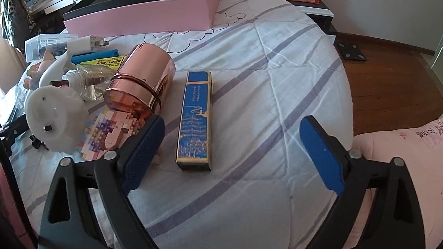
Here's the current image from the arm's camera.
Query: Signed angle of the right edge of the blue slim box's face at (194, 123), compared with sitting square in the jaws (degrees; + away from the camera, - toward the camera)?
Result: -1
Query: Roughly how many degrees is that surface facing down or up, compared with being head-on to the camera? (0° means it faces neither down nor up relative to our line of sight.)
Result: up by 32°
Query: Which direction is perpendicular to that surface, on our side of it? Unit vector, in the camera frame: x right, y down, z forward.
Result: (-0.05, -0.51, -0.86)
